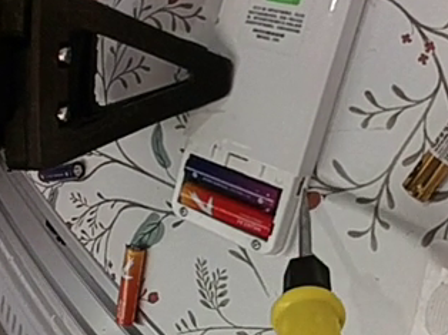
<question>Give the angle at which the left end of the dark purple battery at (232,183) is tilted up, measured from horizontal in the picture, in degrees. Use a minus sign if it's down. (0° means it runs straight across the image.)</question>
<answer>22</answer>
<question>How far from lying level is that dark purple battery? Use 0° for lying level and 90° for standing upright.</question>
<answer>8 deg</answer>
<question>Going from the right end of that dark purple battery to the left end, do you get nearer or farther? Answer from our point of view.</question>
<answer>farther</answer>
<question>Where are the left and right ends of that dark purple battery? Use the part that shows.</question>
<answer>(185,165) and (279,202)</answer>
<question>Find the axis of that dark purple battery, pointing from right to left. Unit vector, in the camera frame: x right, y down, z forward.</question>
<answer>[-0.80, -0.31, 0.51]</answer>
